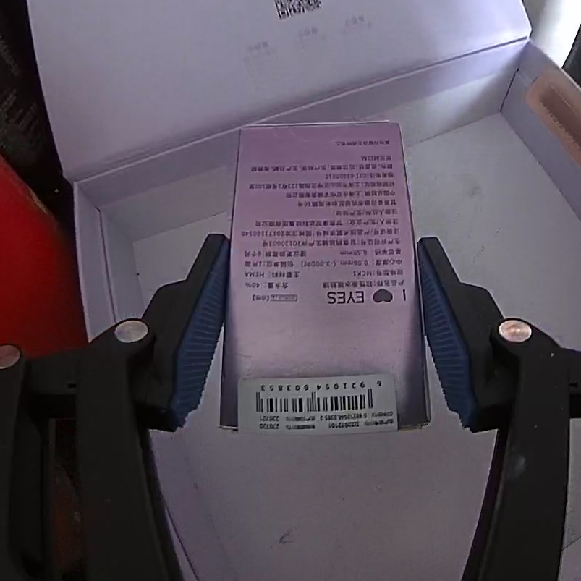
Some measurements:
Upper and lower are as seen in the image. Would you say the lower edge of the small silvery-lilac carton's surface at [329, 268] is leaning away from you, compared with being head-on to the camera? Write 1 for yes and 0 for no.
0
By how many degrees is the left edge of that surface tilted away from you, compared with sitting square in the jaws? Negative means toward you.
1
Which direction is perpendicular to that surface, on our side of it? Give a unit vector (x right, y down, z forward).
[-0.06, -0.26, -0.96]
